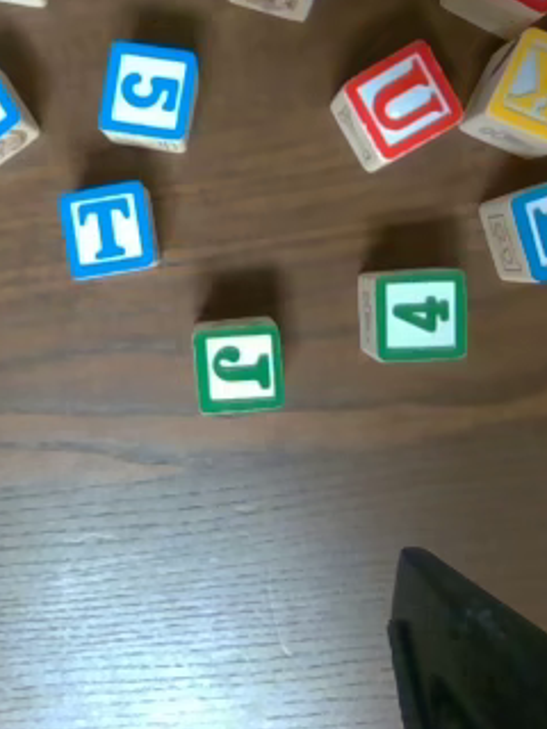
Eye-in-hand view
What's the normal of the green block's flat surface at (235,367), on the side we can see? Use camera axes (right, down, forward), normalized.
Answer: [0.08, 0.13, -0.99]
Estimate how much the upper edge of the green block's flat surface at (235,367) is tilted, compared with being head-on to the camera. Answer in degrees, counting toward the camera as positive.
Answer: 8
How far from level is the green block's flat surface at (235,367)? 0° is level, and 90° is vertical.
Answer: 0°
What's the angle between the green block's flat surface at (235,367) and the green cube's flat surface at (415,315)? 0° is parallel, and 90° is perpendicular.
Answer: 1°
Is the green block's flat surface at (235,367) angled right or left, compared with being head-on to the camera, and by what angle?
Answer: 2° right
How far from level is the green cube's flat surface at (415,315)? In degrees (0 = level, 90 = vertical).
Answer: 1°
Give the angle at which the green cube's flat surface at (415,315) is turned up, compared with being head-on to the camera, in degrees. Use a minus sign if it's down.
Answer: -3
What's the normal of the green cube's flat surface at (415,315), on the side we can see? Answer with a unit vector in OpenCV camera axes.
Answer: [0.07, 0.12, -0.99]
